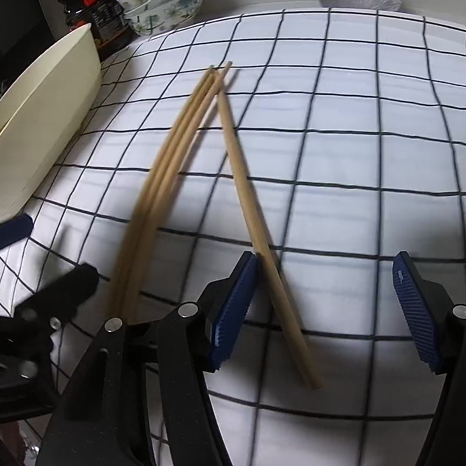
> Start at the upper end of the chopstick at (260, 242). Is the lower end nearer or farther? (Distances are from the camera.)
Nearer.
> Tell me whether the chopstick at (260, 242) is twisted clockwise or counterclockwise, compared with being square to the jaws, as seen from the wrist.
Counterclockwise.
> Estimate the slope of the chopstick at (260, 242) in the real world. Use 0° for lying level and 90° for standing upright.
0 degrees.
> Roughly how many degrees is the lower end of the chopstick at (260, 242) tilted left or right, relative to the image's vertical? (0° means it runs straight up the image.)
18 degrees right.
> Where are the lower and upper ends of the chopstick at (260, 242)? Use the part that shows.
(317, 388) and (221, 90)
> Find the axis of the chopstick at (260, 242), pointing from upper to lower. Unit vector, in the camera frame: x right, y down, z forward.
x=0.22, y=0.86, z=-0.46
